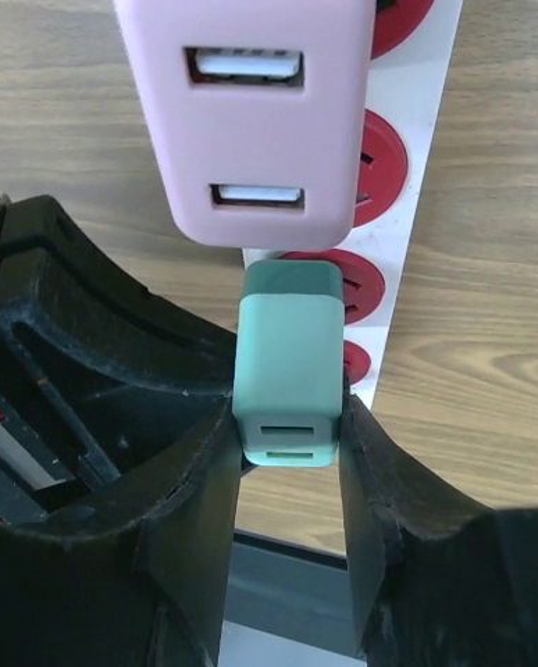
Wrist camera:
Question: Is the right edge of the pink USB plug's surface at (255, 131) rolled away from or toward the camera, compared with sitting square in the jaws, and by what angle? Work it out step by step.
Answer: Normal (right, down, forward): x=-0.06, y=0.80, z=-0.59
Line between the fingertips: x=1.00, y=-0.01, z=-0.08
Result: toward by 1°

